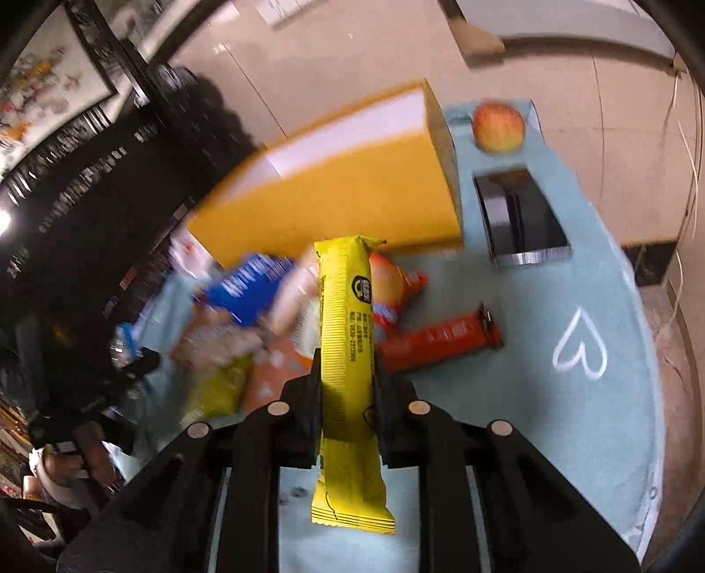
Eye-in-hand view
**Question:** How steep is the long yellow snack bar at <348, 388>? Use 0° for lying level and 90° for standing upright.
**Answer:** 23°

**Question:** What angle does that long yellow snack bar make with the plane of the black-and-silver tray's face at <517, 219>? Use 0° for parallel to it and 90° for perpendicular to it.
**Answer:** 24°

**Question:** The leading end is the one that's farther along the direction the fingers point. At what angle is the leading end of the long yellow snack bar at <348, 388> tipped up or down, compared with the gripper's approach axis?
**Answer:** up by 56°

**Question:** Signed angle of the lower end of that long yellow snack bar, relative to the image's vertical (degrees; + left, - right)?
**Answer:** -2

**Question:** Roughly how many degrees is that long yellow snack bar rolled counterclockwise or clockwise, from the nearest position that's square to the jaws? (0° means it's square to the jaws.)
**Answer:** counterclockwise by 2°

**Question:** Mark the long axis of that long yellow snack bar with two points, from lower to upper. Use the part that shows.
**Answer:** <352, 537> and <344, 235>

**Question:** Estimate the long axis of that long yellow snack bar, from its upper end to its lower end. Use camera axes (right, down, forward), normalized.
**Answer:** x=0.03, y=0.94, z=-0.33

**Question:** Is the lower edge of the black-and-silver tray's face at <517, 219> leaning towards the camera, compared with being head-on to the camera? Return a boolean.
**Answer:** true

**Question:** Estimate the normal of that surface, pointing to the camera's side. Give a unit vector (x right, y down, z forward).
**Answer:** x=-0.46, y=-0.63, z=-0.63

